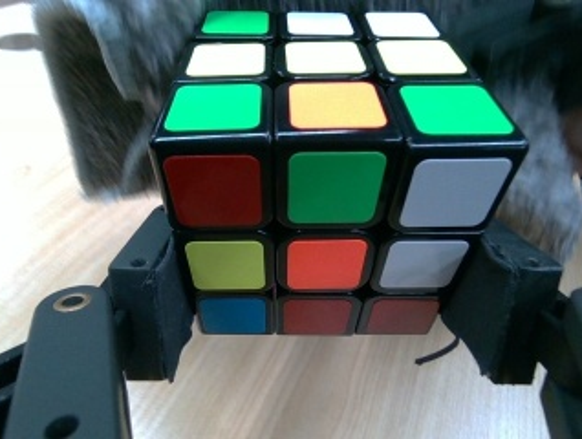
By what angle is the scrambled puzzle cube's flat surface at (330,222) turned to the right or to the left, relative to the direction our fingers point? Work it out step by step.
Normal (right, down, forward): (0.02, 0.66, -0.75)
Fingers: (-0.04, -0.30, 0.95)
Result: 1 degree left.
